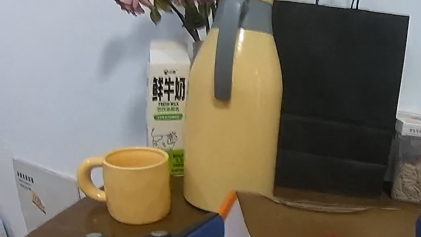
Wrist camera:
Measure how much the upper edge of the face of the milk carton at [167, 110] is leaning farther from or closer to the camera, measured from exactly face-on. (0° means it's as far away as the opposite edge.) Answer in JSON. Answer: {"direction": "closer", "degrees": 7}
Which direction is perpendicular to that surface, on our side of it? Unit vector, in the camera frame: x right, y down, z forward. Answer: (0.20, 0.15, -0.97)
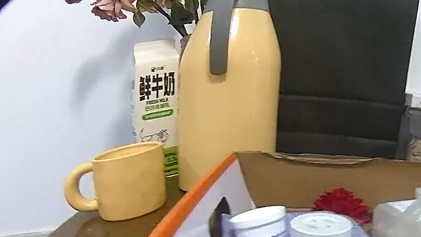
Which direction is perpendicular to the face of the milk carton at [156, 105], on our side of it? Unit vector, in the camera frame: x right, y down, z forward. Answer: (0.27, 0.04, -0.96)
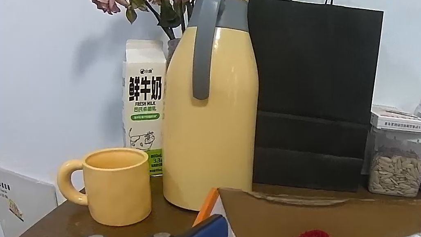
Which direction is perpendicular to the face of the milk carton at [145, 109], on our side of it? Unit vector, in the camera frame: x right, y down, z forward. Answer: (0.30, 0.15, -0.94)
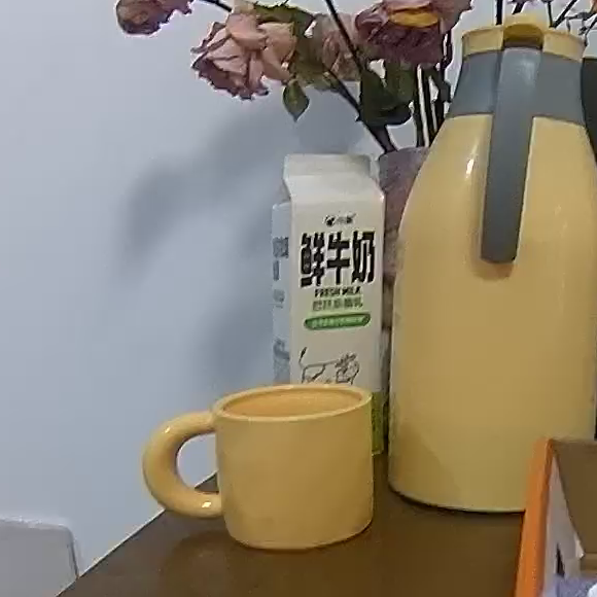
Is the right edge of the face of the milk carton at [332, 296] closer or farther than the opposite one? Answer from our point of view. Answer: Farther.
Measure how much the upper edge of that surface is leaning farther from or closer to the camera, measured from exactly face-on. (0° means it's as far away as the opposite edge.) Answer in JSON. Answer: {"direction": "closer", "degrees": 3}
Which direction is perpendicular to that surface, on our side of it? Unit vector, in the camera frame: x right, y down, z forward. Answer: (0.17, 0.04, -0.98)
